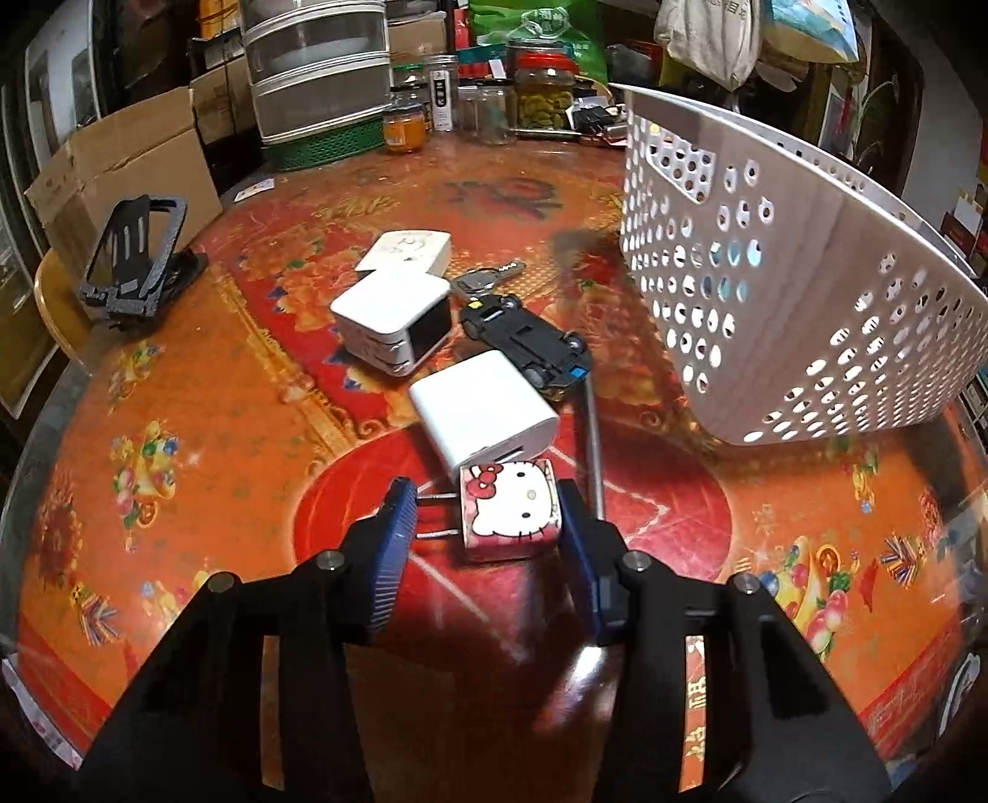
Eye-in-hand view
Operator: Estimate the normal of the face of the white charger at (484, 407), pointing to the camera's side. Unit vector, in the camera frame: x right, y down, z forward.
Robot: (-0.06, -0.61, -0.79)
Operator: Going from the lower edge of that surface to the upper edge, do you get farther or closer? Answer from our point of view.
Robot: Farther
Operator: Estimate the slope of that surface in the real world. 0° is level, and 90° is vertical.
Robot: 3 degrees
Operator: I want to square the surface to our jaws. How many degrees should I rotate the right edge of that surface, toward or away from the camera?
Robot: Turn it 6 degrees away from the camera
